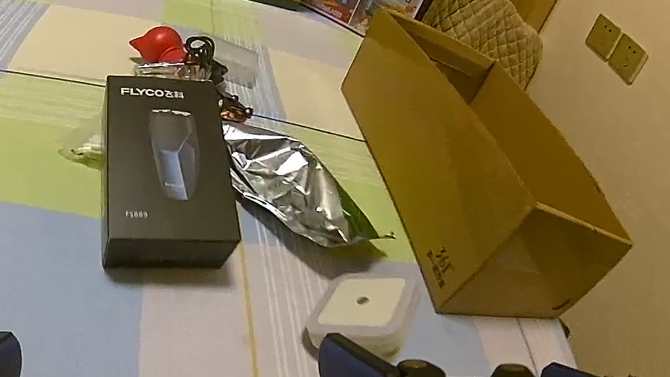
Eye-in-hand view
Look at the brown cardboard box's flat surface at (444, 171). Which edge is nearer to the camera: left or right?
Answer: The right edge.
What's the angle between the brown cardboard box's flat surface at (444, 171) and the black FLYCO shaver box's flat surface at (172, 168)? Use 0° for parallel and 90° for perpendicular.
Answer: 88°.
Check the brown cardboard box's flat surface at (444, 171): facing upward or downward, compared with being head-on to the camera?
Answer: Upward.
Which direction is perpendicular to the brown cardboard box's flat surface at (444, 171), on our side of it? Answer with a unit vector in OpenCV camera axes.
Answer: x=-0.88, y=-0.14, z=-0.46
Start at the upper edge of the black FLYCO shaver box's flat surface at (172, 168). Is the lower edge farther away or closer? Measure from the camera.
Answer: Closer.
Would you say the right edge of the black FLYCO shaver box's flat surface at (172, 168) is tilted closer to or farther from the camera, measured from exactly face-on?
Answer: Farther from the camera.
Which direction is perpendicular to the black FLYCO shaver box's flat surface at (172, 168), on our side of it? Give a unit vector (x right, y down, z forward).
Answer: x=0.49, y=-0.50, z=-0.72
